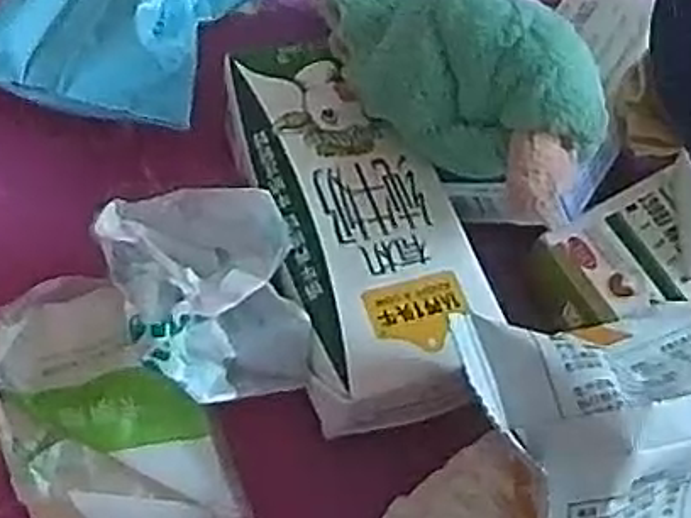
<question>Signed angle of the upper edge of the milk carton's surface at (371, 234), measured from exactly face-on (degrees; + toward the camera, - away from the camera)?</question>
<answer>-30</answer>
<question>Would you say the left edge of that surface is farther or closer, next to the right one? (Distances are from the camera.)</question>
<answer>Closer</answer>
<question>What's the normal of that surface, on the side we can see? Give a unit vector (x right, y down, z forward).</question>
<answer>(0.17, -0.47, -0.86)</answer>
